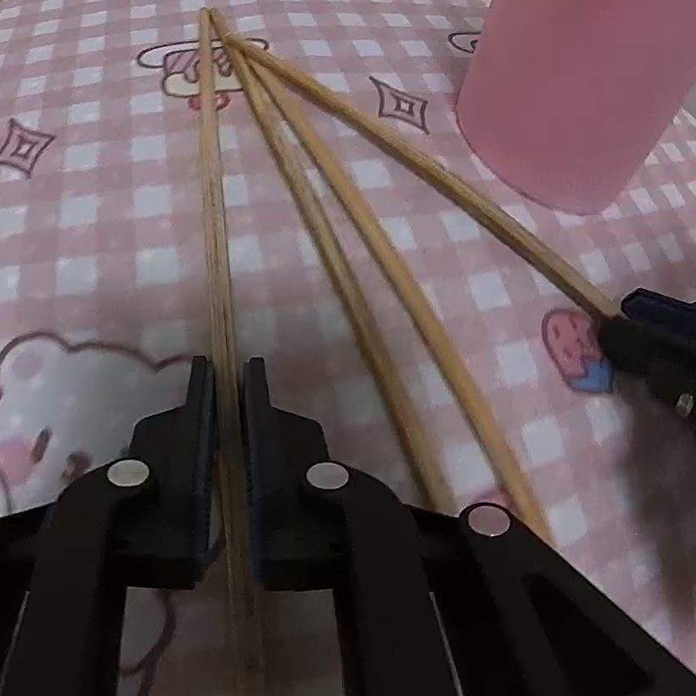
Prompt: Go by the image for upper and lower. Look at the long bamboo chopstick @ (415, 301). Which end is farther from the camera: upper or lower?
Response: Upper

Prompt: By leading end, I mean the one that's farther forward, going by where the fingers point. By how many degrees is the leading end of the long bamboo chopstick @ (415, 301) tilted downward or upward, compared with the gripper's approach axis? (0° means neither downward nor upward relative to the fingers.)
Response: 41 degrees up

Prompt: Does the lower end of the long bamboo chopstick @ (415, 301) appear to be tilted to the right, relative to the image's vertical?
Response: Yes

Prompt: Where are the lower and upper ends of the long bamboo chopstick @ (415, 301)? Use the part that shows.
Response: (545, 547) and (258, 65)

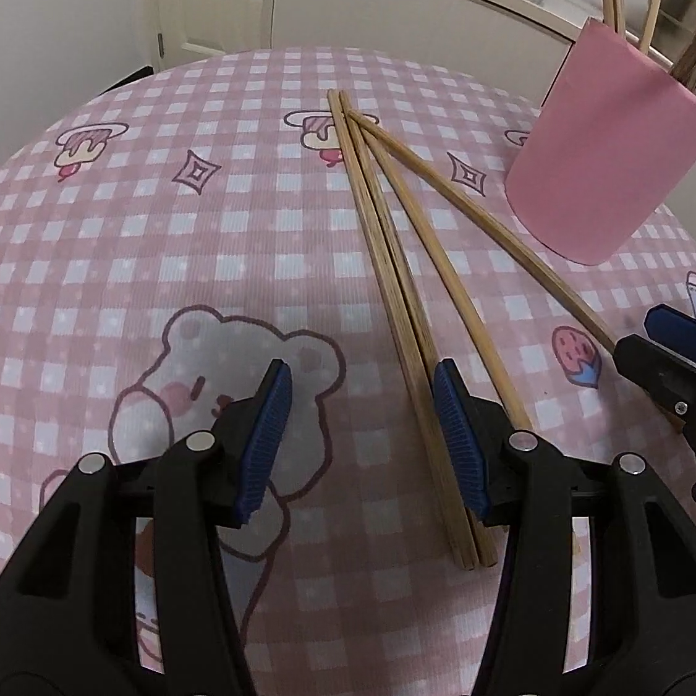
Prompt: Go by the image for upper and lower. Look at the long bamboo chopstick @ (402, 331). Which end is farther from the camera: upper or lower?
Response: Upper

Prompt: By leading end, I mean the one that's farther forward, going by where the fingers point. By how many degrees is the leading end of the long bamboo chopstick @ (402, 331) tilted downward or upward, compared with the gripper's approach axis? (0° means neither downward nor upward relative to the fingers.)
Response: 43 degrees up

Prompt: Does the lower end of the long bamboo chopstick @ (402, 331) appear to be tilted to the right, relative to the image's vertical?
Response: Yes

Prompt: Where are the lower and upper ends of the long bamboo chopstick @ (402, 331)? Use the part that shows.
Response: (468, 570) and (329, 91)

